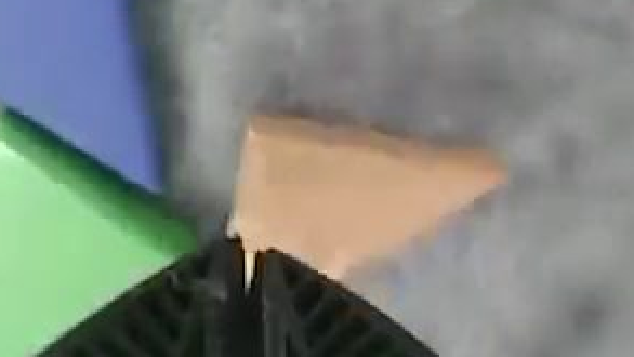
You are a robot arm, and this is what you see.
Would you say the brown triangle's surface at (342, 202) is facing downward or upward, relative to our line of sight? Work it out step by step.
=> Normal (right, down, forward): [-0.04, 0.46, -0.89]
Result: downward
